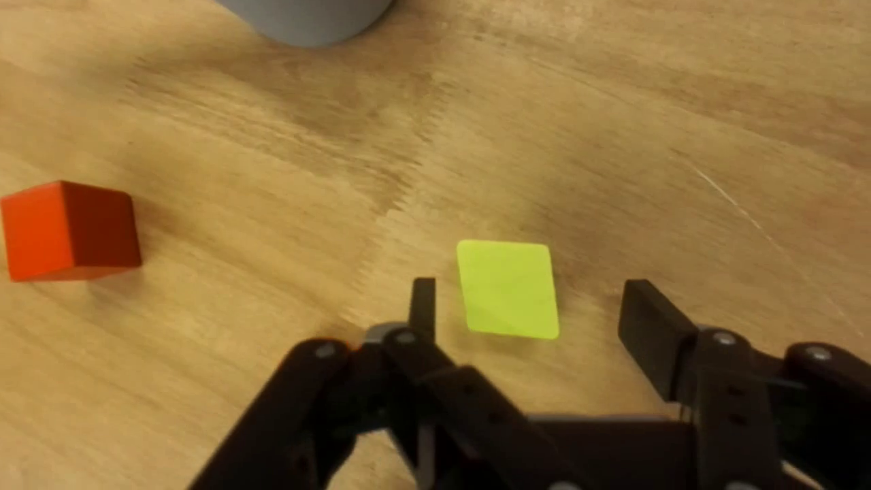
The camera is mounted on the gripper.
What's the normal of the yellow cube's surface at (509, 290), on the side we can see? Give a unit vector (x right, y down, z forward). [-0.18, -0.03, -0.98]
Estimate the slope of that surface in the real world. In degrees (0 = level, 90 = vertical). 1°
